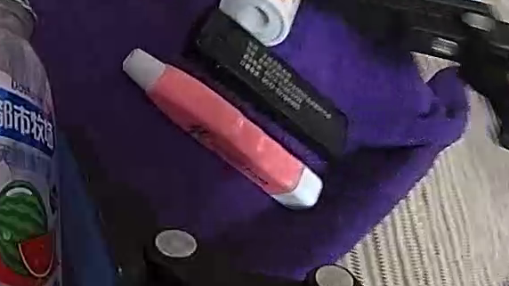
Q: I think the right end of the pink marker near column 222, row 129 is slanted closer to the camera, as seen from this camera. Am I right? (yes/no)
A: no
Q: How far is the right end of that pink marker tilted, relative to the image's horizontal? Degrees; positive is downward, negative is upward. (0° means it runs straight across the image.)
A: 38
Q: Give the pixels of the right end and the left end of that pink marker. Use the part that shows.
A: column 314, row 203 and column 128, row 55
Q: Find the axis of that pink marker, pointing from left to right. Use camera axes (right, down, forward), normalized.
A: x=0.71, y=0.56, z=0.42
